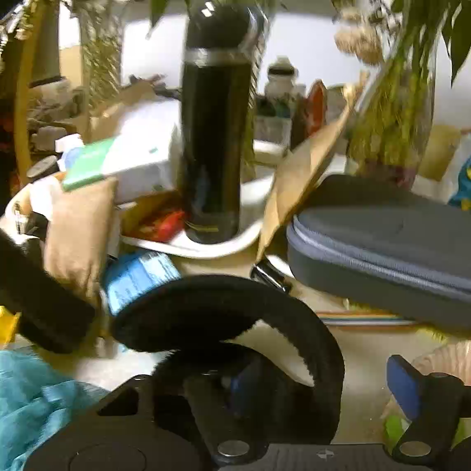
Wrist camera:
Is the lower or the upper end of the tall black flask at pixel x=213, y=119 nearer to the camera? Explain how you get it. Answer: Ends: upper x=230, y=0; lower x=211, y=243
Axis, lower to upper (right, down, forward): x=0.03, y=-0.76, z=-0.65
Result: The upper end
